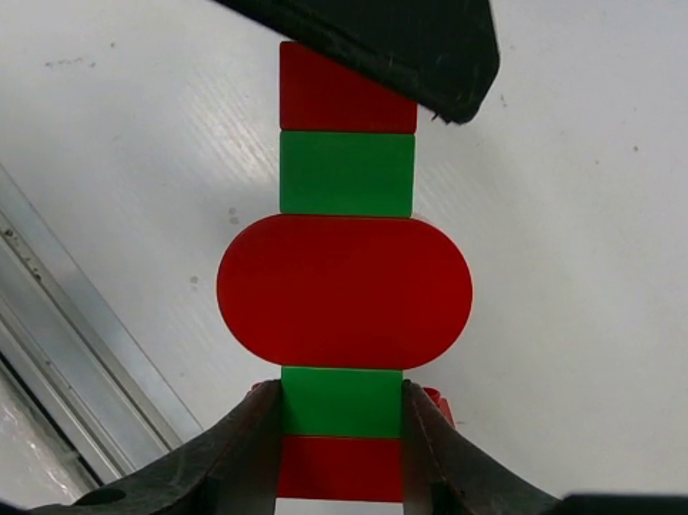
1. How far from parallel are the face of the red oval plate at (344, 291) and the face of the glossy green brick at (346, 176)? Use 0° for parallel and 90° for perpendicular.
0°
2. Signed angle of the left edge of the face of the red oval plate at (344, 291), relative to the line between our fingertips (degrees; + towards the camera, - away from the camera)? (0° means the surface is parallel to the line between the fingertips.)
-2
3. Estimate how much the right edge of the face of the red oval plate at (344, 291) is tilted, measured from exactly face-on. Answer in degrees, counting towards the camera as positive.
4
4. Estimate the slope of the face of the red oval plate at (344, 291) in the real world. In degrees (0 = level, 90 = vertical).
18°
